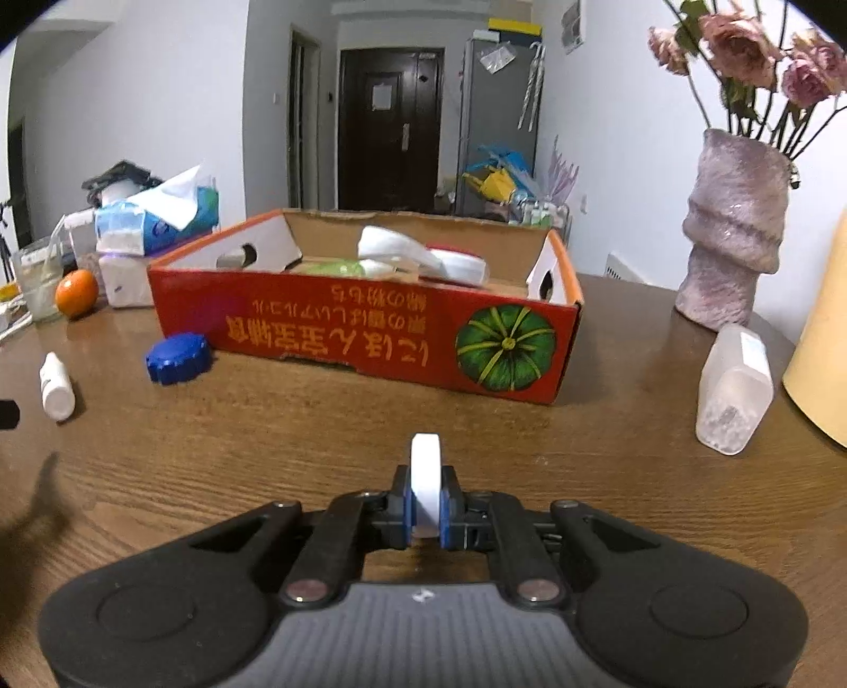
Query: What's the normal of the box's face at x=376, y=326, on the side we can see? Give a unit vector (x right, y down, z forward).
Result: [-0.22, 0.49, -0.84]
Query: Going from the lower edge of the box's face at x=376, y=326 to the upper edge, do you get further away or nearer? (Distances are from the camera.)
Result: Nearer.
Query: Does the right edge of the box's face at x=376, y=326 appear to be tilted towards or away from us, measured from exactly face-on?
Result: Towards.
